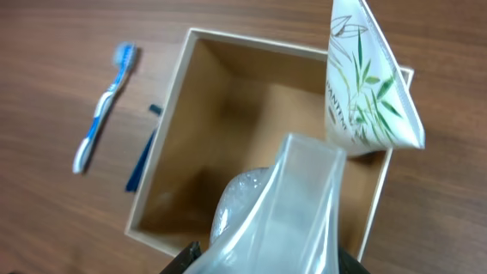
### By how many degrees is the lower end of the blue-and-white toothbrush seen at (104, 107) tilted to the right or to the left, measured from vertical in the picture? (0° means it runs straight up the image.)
25° left

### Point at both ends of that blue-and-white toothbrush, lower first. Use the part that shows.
(73, 172) and (133, 44)

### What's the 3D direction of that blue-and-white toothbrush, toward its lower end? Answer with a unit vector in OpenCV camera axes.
(-0.42, 0.91, -0.03)

